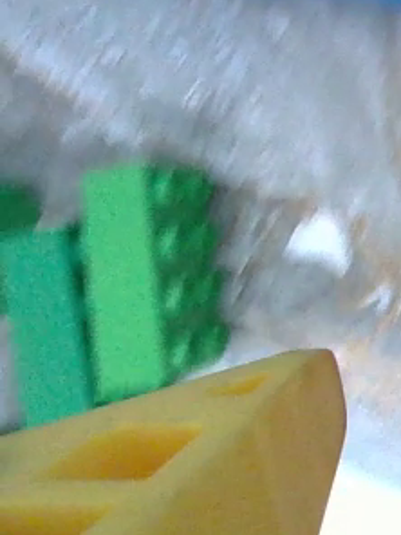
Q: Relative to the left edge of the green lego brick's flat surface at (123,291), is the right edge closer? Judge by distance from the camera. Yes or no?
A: Yes.
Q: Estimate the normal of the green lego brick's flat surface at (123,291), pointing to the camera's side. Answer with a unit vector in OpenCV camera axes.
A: (-0.47, 0.07, -0.88)
